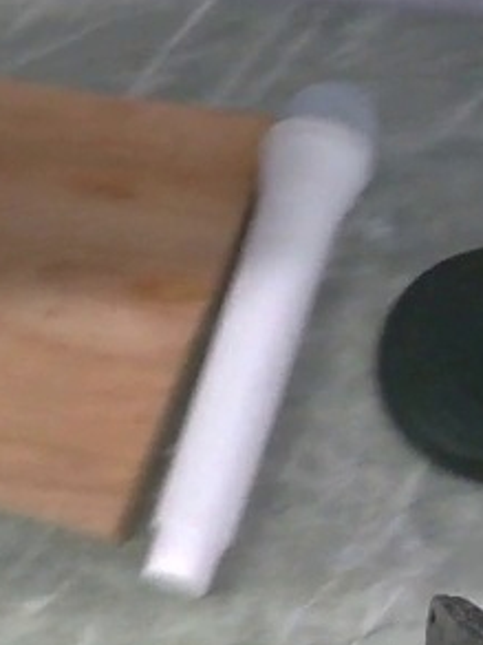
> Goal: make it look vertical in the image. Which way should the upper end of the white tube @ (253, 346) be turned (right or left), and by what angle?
turn it left by 17°
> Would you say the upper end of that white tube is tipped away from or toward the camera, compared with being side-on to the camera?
away from the camera
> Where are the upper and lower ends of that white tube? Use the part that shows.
(335, 81) and (176, 591)
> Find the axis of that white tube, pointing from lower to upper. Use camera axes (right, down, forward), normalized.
[0.27, -0.84, 0.47]
